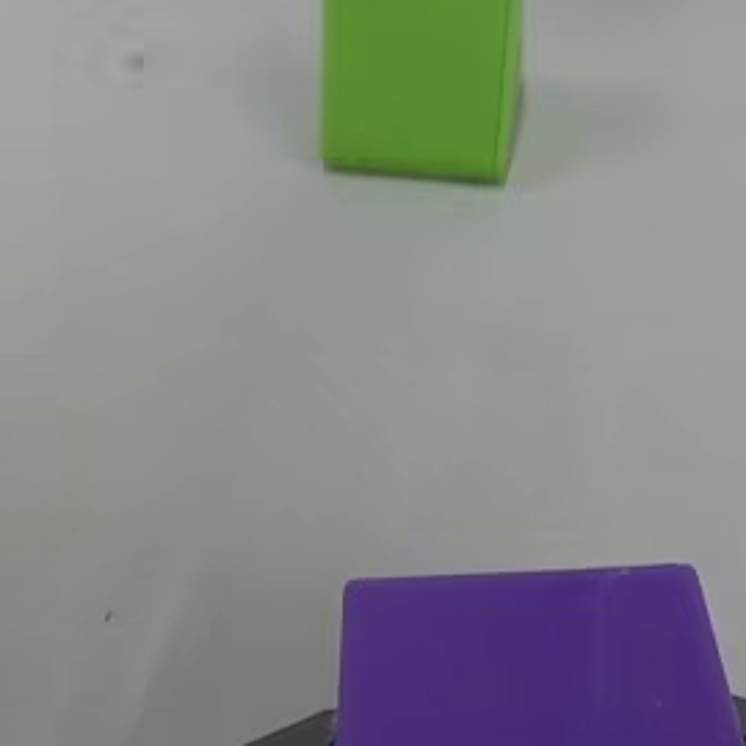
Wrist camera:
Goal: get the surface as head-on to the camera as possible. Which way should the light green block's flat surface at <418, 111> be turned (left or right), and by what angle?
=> turn it right by 9 degrees
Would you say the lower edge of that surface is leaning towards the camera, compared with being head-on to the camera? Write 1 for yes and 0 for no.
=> 0
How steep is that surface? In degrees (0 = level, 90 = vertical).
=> 77 degrees
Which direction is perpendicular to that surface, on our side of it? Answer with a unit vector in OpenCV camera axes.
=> (-0.19, 0.45, -0.87)
